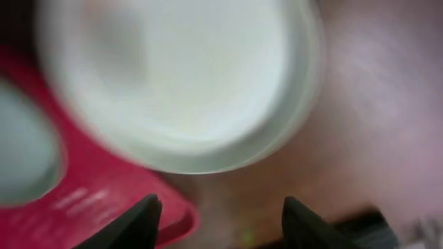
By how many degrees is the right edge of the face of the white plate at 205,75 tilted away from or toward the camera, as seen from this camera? 0 degrees.
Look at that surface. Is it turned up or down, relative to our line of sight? Down.
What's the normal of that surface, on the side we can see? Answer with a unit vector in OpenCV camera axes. x=0.06, y=0.51, z=-0.86
